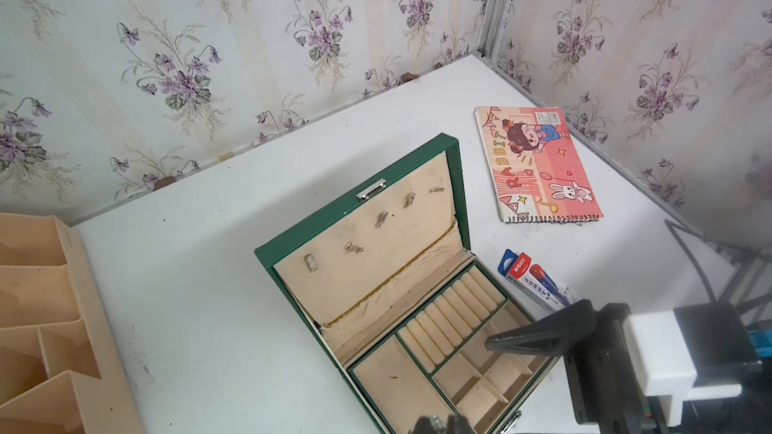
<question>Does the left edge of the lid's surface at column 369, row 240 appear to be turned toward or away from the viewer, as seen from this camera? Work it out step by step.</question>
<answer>Normal (right, down, forward): x=0.59, y=0.41, z=-0.69
Result: Toward the viewer</answer>
